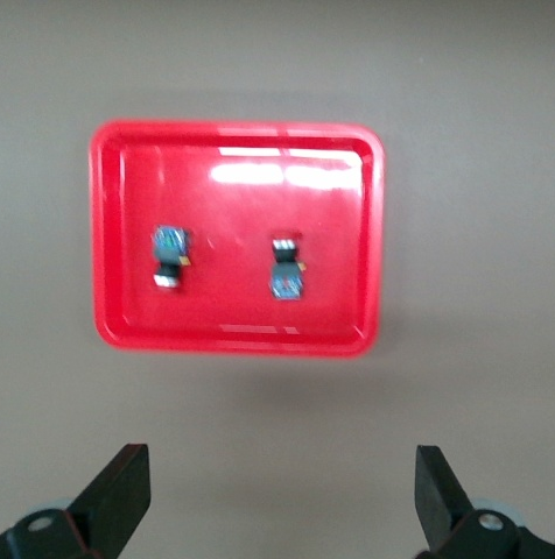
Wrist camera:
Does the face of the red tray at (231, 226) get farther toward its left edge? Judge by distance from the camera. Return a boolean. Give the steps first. Normal (right, down, forward): x=-0.10, y=0.11, z=-0.99
Result: true
